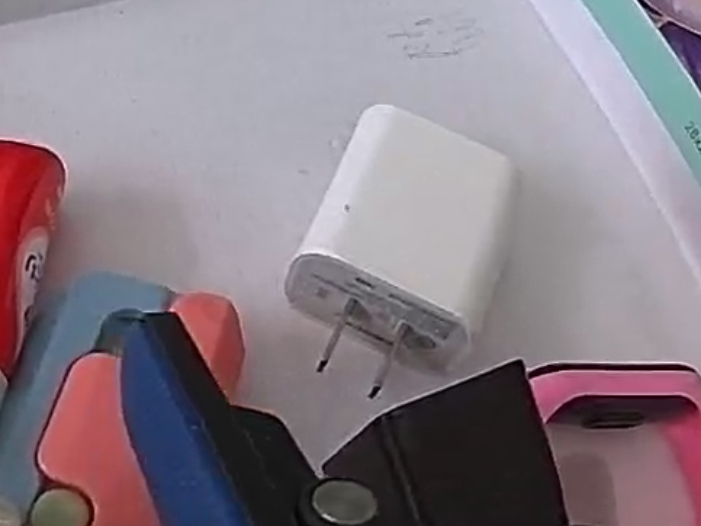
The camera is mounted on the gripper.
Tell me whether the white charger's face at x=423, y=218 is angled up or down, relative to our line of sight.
up

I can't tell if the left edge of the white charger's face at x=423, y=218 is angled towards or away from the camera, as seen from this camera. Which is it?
towards

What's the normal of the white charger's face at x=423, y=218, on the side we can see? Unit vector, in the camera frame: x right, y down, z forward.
(0.24, -0.44, -0.86)

